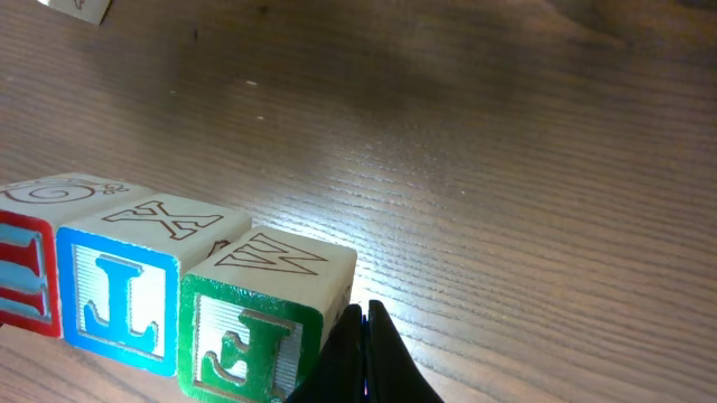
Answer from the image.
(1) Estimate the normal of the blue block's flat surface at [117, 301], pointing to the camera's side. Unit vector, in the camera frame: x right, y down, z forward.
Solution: x=-0.16, y=0.21, z=-0.96
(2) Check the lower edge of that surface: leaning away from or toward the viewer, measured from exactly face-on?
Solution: away
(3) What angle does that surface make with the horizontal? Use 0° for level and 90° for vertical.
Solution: 4 degrees
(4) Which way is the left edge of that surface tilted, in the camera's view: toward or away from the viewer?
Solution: away
